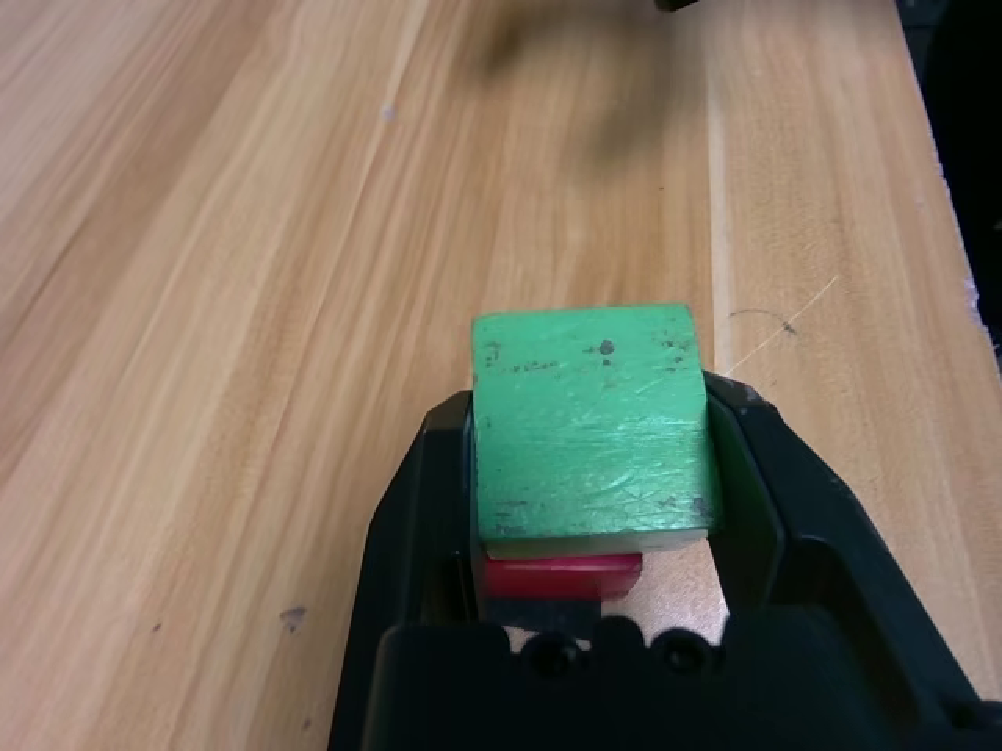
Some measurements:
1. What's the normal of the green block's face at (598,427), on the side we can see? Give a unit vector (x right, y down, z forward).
(-0.09, -0.38, -0.92)
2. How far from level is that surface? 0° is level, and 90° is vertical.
8°
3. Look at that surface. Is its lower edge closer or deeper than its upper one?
closer
